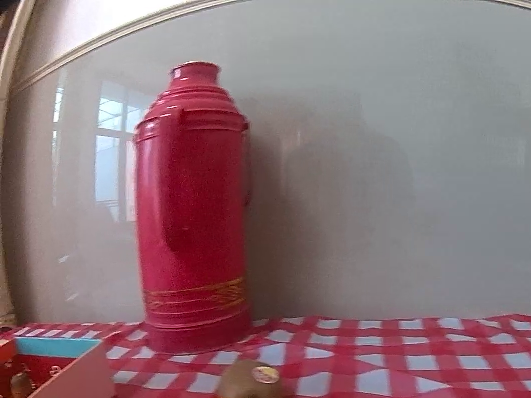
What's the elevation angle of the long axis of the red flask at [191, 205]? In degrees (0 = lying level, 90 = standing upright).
87°
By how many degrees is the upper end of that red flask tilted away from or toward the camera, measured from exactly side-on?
3° toward the camera
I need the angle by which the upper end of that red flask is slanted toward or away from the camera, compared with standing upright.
3° toward the camera
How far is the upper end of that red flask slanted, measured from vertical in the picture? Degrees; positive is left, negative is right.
1
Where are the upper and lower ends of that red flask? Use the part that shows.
[200, 61] and [204, 350]
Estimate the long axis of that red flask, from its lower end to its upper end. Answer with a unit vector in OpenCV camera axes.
[-0.01, -1.00, -0.03]
